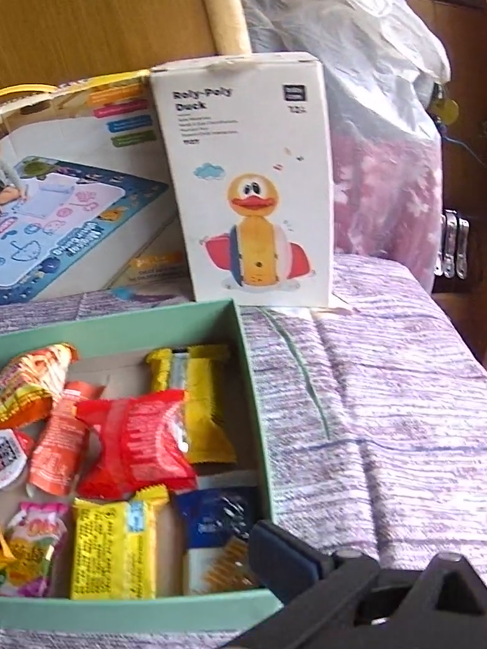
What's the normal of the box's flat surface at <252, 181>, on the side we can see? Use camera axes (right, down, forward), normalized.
(-0.07, 0.61, -0.79)
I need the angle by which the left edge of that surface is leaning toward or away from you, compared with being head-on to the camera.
away from me by 2 degrees
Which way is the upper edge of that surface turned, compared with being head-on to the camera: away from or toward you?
toward me
